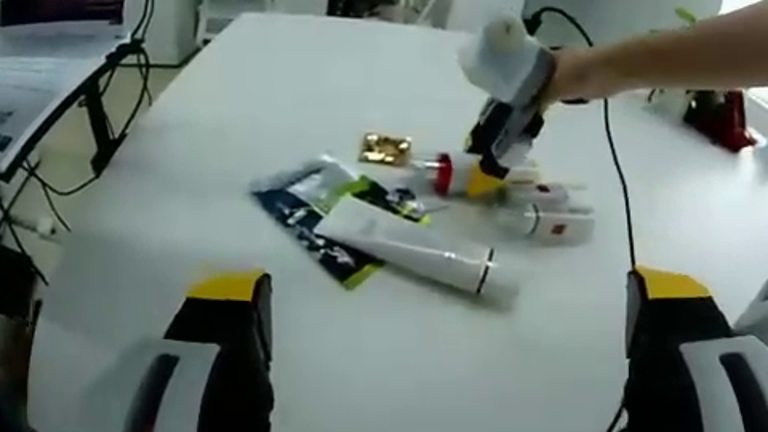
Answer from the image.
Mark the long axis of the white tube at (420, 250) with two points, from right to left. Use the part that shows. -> (519, 283) and (324, 209)
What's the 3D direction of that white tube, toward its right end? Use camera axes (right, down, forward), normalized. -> x=0.87, y=0.34, z=-0.36
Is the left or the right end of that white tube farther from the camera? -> Left
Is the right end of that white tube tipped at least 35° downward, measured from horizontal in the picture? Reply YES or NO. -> NO
